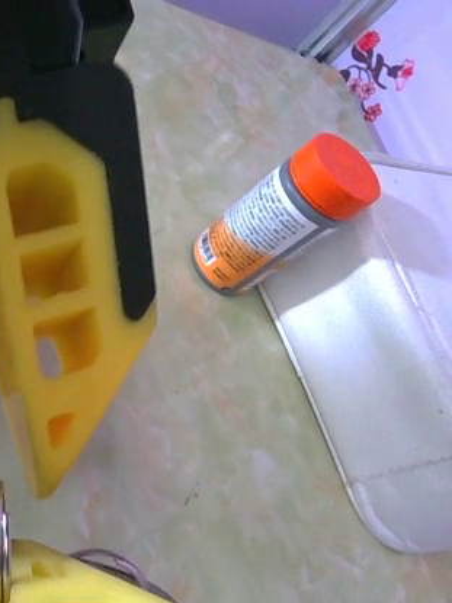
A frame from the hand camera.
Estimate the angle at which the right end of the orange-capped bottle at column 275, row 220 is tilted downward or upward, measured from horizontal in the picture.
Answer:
Upward by 38°.
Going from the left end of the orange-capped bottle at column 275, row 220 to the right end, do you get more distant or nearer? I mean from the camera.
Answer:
Nearer.
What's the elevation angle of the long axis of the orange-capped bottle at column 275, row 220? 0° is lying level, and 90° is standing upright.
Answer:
89°.
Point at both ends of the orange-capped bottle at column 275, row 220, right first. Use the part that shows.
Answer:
column 361, row 153 and column 201, row 278
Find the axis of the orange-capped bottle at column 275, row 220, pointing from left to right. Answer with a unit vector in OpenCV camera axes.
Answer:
[0.66, -0.49, -0.57]
